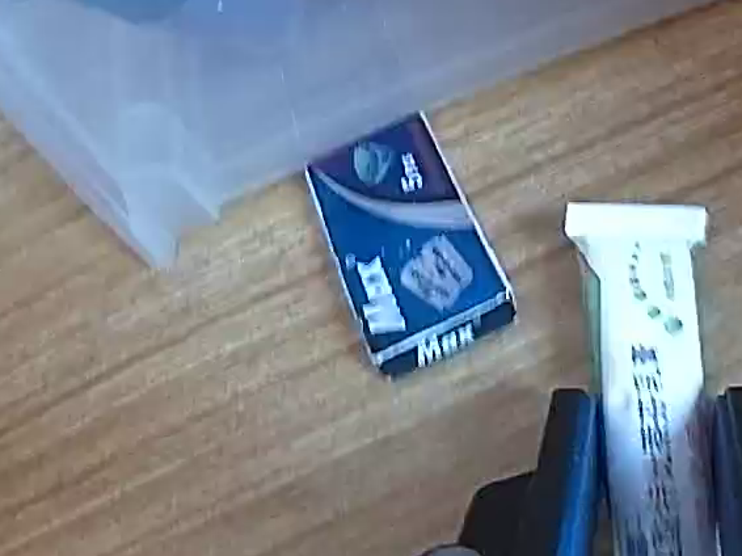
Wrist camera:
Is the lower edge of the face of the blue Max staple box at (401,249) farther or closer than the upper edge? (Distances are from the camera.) Closer.
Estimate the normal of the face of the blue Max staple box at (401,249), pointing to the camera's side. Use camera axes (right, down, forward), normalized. (-0.31, -0.47, -0.83)
